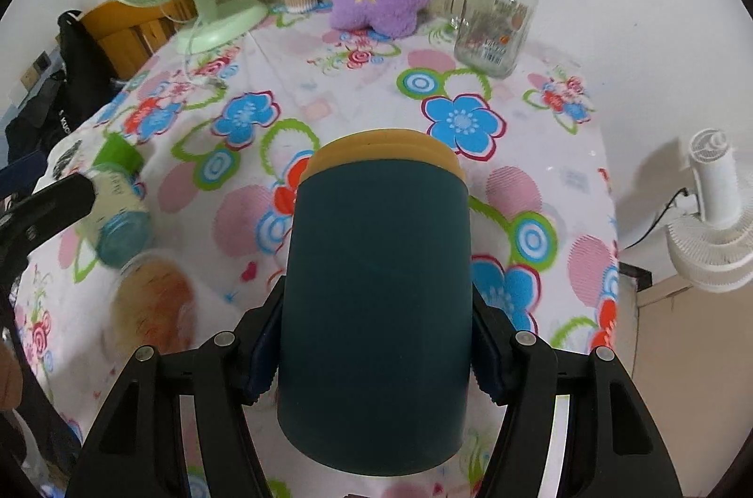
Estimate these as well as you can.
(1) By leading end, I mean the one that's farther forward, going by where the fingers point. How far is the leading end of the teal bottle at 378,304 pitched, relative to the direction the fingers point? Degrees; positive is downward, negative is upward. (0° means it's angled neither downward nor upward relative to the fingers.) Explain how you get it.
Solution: Ends: upper 386,129; lower 369,475
Axis, lower to upper (right, down, forward): [0.05, -0.98, 0.18]
Fingers: [-0.01, -0.39, 0.92]
Result: -57
